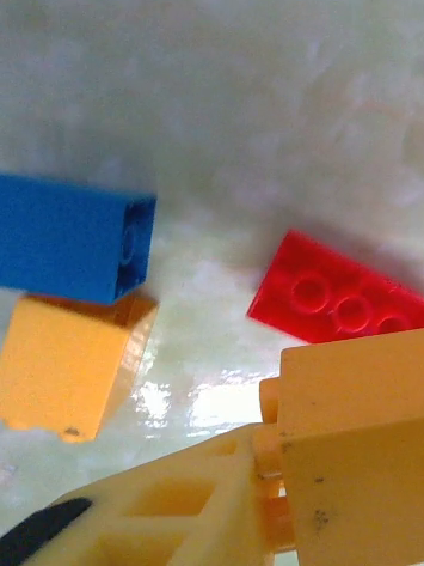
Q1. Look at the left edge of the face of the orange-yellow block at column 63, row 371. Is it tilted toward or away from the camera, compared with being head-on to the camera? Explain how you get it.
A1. Normal (right, down, forward): (-0.17, 0.20, -0.96)
Result: away

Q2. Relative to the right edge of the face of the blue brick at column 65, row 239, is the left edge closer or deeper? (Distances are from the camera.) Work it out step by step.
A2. Normal (right, down, forward): (-0.16, 0.18, -0.97)
Result: deeper

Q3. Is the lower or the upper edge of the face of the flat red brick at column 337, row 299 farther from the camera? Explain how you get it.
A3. Normal (right, down, forward): (-0.17, 0.14, -0.97)
Result: lower

